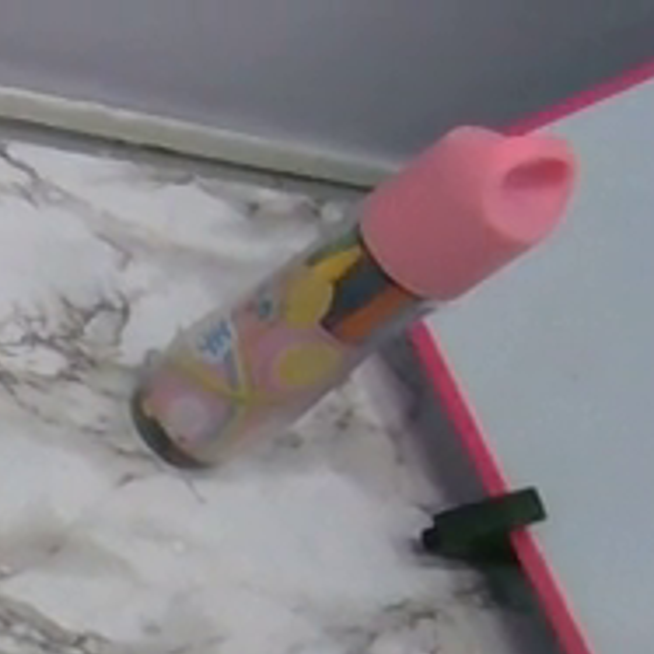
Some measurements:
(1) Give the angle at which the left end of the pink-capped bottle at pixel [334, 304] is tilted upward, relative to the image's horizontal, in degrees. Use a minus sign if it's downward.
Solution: -37
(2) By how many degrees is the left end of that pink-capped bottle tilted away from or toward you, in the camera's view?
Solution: away by 27 deg
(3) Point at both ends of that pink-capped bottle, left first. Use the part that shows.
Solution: [148, 445] and [559, 136]
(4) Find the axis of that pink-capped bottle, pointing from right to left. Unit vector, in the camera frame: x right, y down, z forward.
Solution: [-0.69, 0.56, 0.46]
